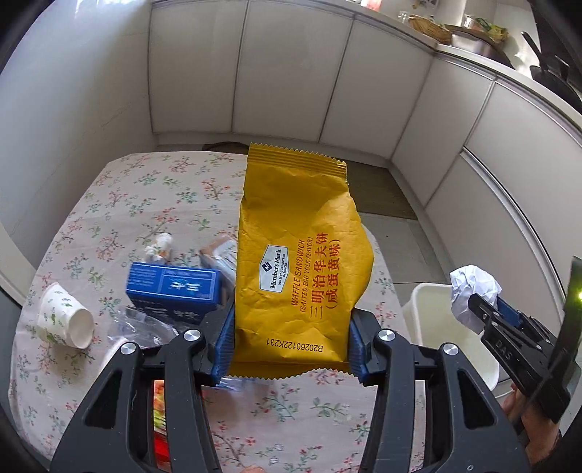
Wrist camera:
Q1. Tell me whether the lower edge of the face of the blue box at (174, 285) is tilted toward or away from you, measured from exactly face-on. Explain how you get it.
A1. Normal (right, down, forward): x=0.17, y=-0.62, z=-0.77
Result: Toward

